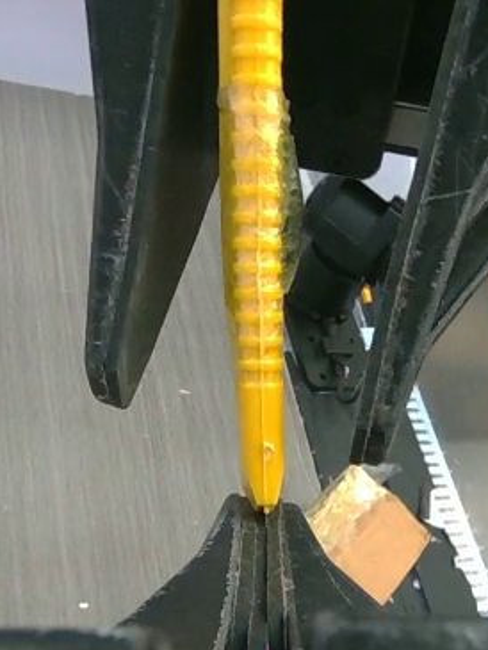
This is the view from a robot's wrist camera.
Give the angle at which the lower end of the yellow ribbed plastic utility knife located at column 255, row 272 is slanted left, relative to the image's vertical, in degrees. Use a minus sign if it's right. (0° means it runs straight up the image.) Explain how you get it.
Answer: Ends: lower column 262, row 508; upper column 248, row 0
Result: -2
